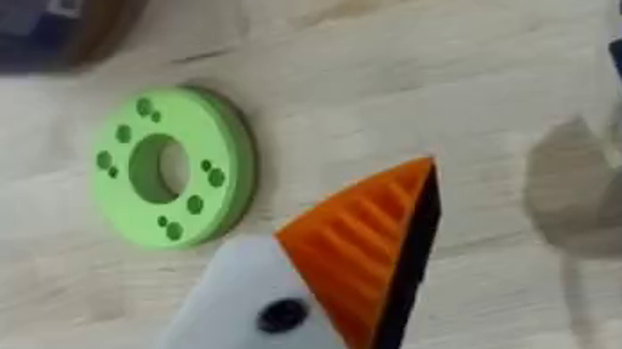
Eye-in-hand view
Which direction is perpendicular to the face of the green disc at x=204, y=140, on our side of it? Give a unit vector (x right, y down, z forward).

(-0.52, 0.05, -0.85)

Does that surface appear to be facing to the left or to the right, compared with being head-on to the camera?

To the left

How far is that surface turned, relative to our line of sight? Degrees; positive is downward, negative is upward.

0

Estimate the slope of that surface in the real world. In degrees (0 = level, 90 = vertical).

1 degree

